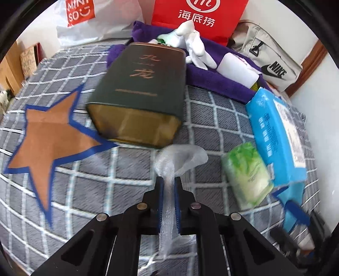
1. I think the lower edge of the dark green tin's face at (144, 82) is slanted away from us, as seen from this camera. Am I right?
No.
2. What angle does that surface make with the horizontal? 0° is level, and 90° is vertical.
1°.
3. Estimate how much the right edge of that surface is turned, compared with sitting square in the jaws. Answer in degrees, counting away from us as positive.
10
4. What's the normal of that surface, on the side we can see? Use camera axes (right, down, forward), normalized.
[0.20, -0.44, -0.87]
